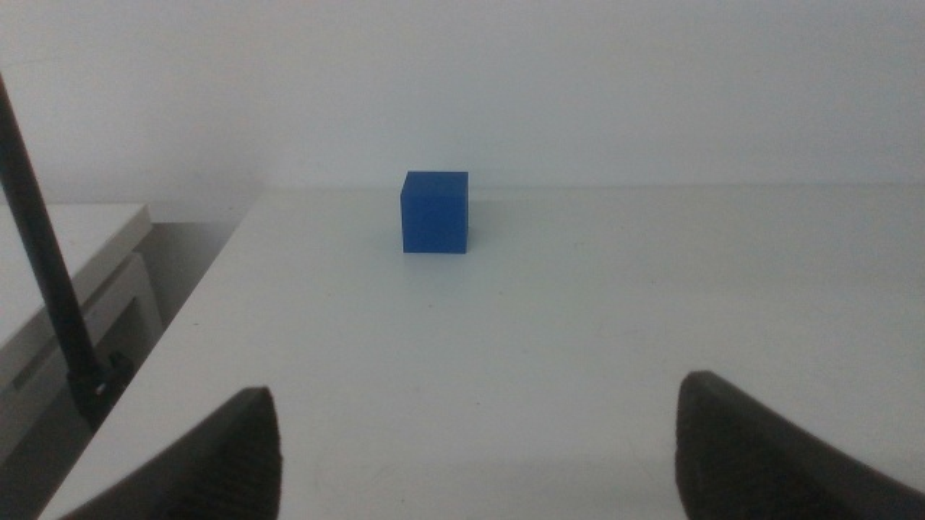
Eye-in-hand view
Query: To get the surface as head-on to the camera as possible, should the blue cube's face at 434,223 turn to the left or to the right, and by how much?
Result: Turn it right by 7 degrees
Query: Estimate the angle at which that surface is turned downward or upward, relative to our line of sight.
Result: Down by 32 degrees
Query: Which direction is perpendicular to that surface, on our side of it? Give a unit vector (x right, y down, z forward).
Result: (-0.07, 0.57, -0.82)
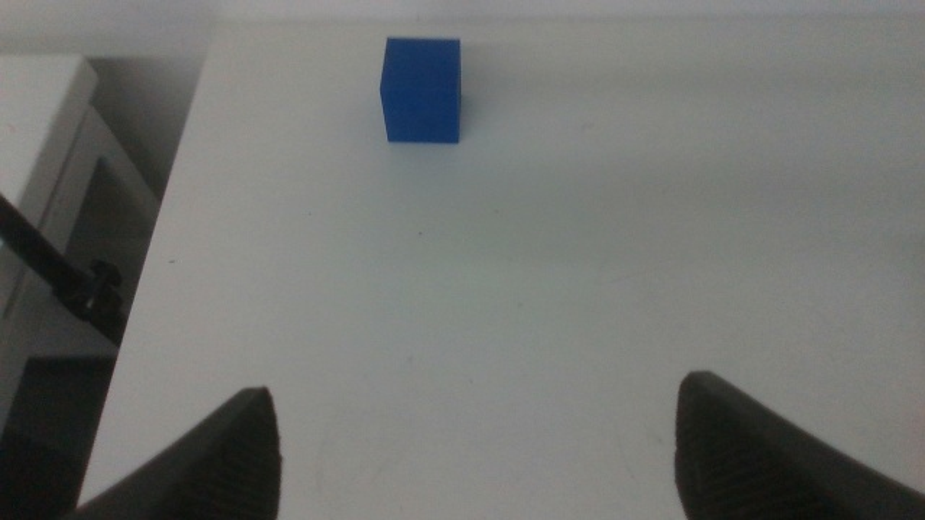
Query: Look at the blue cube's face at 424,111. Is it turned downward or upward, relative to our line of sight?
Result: Down
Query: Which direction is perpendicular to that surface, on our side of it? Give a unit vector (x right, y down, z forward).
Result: (-0.05, 0.87, -0.49)
